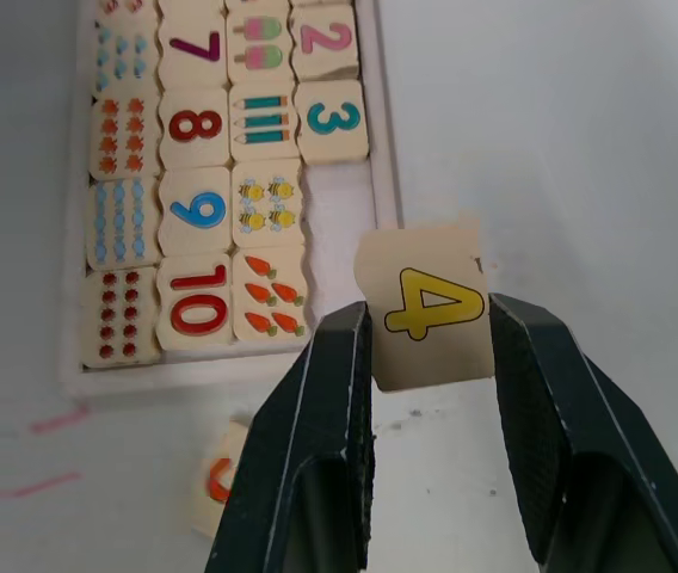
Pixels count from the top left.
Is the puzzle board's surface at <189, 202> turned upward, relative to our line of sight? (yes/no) yes
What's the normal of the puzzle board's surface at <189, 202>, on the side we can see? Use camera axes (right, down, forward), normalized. (-0.06, -0.20, -0.98)
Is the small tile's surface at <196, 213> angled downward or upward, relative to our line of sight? up
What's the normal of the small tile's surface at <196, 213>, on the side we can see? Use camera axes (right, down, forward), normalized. (-0.06, -0.21, -0.98)
